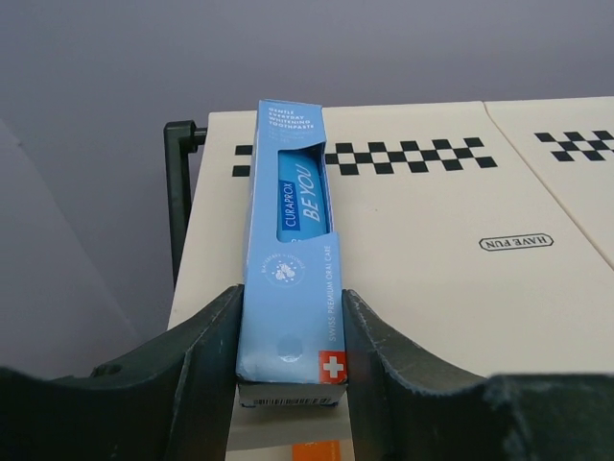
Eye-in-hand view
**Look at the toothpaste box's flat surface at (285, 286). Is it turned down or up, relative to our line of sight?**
up

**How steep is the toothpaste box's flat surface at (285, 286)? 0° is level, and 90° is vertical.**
9 deg

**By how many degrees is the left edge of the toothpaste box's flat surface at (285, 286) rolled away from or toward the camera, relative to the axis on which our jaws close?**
toward the camera by 7 deg

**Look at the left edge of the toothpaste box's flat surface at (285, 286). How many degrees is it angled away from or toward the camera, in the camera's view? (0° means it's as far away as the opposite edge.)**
toward the camera by 5 deg

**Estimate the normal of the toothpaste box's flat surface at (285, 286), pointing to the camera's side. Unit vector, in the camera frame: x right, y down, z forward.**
[0.13, -0.62, -0.77]

